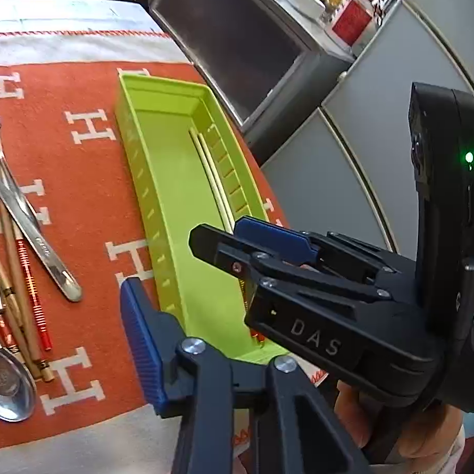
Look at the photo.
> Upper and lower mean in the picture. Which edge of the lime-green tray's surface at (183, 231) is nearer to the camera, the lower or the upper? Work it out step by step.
Normal (right, down, forward): x=0.58, y=-0.38, z=-0.72
Result: Lower.
